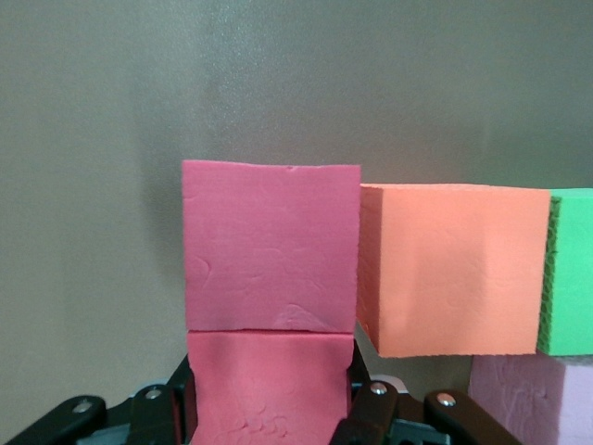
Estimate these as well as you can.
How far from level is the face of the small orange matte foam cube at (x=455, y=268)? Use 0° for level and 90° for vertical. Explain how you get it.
Normal (right, down, forward): (0.03, 0.10, -0.99)
Up: (0.05, 0.12, -0.99)
Result: 1 degree
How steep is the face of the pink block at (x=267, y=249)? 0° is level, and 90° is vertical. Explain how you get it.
Normal (right, down, forward): (0.00, 0.15, -0.99)
Up: (0.05, 0.12, -0.99)
Result: 3 degrees
